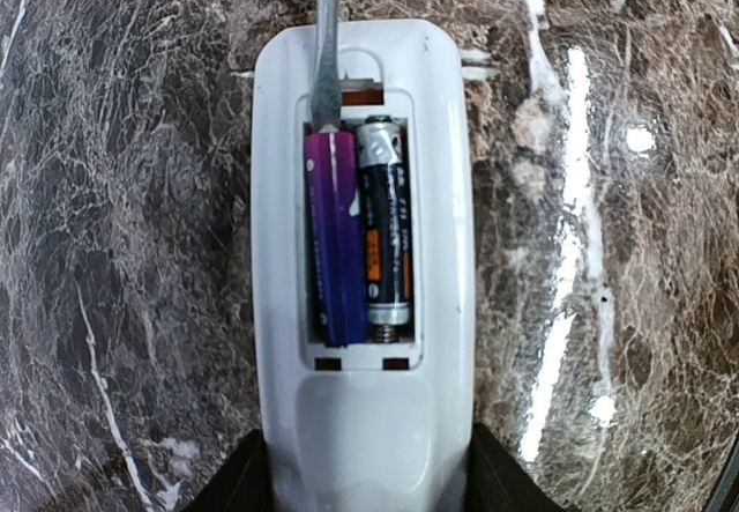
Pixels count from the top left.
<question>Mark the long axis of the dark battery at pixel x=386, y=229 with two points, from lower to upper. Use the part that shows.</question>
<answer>x=392, y=341 and x=378, y=116</answer>
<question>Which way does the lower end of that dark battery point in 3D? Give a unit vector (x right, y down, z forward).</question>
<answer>[0.06, 1.00, 0.04]</answer>
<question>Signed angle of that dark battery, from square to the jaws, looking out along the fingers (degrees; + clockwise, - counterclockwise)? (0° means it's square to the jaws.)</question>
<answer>-2</answer>
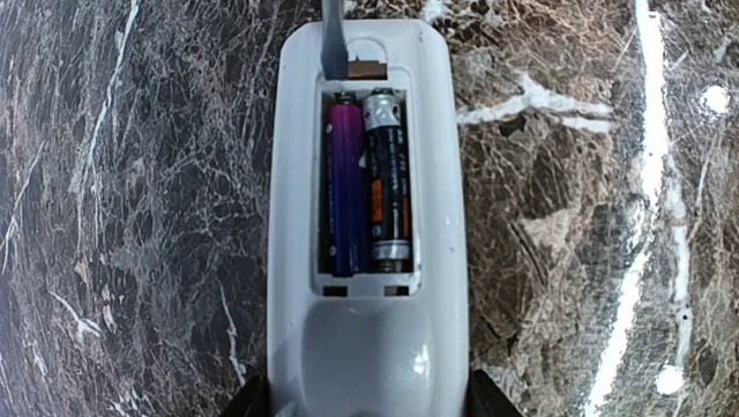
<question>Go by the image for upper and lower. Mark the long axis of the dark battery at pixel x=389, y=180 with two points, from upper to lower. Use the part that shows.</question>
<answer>x=383, y=89 and x=394, y=272</answer>
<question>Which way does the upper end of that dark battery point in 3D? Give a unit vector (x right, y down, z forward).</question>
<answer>[-0.04, -0.98, 0.21]</answer>
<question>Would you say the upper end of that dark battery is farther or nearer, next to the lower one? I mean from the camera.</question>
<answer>Farther</answer>
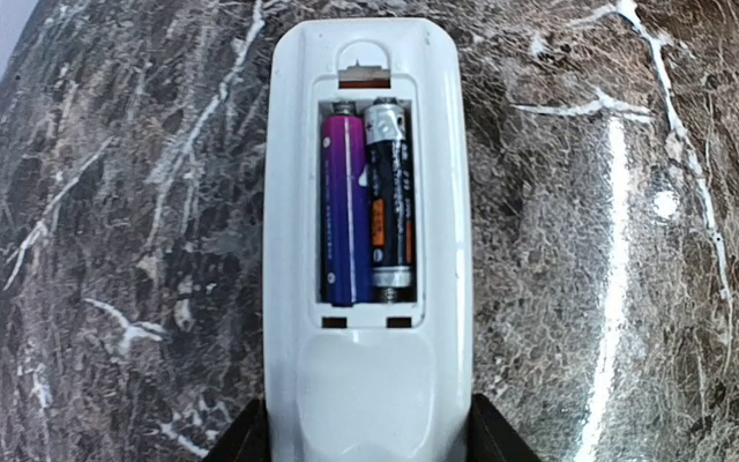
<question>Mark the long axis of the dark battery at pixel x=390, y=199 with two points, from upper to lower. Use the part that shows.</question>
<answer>x=386, y=98 and x=394, y=300</answer>
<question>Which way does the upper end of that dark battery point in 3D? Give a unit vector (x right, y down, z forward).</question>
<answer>[-0.03, -1.00, 0.07]</answer>
